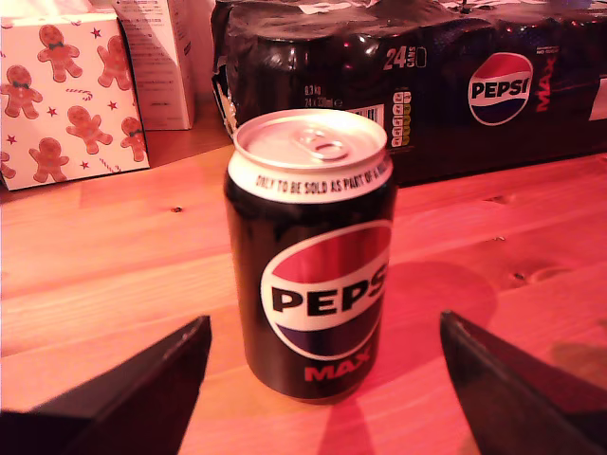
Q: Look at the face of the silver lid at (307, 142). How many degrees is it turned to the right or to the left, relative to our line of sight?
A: To the right by 3 degrees
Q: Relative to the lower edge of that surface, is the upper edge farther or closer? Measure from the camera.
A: Farther
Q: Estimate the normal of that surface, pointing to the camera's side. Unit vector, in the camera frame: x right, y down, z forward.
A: (0.02, -0.80, -0.60)
